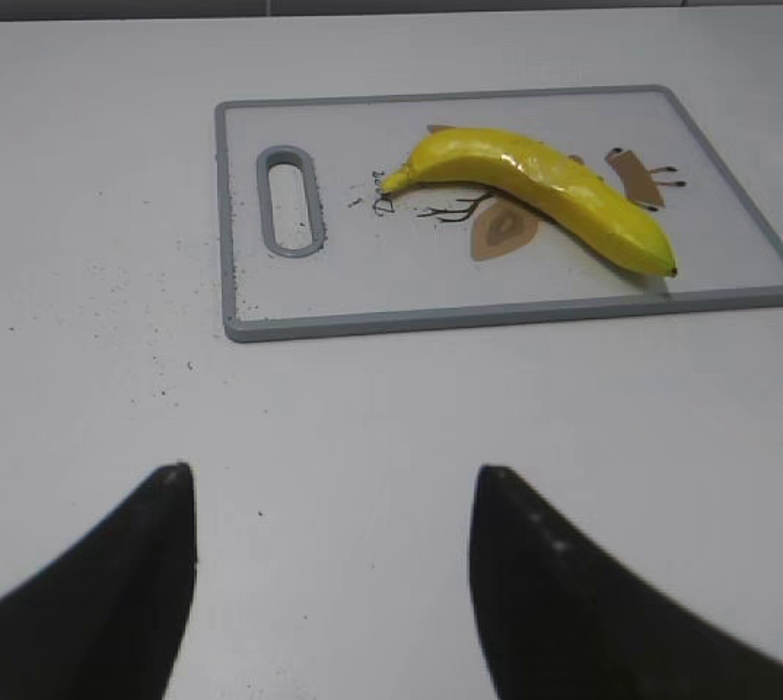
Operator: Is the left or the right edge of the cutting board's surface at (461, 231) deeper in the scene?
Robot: right
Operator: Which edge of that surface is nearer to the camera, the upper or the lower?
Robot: lower
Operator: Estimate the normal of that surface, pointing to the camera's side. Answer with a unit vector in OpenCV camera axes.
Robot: x=0.08, y=-0.61, z=-0.79
